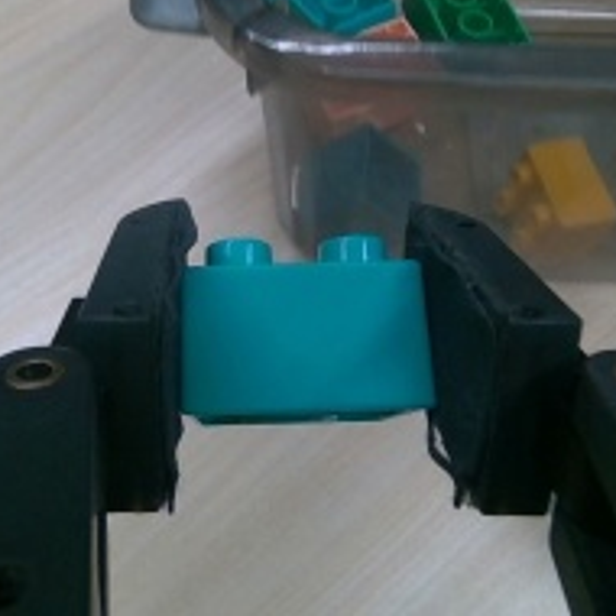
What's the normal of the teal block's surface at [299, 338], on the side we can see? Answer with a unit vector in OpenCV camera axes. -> [0.11, -0.18, -0.98]
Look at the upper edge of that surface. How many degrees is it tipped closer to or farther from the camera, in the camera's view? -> 8° farther
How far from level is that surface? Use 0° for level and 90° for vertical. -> 12°
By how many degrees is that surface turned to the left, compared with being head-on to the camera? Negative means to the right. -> -6
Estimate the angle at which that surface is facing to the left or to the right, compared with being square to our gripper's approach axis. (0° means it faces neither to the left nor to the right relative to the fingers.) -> 1° right
